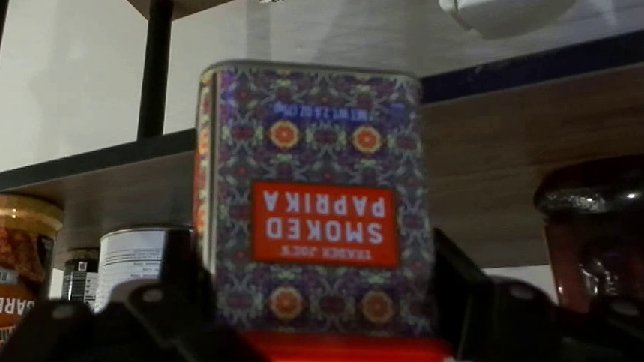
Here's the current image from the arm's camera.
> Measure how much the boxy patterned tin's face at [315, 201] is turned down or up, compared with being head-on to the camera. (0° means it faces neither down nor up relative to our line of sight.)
18 degrees up
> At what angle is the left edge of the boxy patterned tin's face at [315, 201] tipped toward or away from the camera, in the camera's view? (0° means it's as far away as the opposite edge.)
17 degrees toward
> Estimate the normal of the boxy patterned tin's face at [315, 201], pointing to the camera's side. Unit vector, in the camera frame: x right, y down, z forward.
(0.29, -0.33, -0.90)
